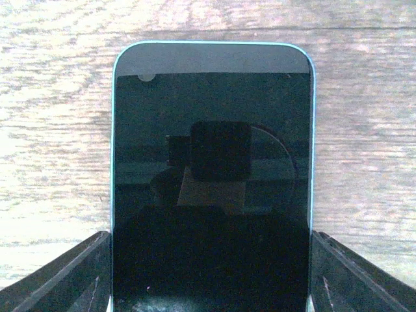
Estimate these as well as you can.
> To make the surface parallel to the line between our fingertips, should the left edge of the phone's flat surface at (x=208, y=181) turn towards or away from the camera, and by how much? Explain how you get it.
Normal (right, down, forward): [0.02, 0.01, -1.00]
Line between the fingertips: [1.00, 0.00, -0.01]
Result: turn it away from the camera by 2°
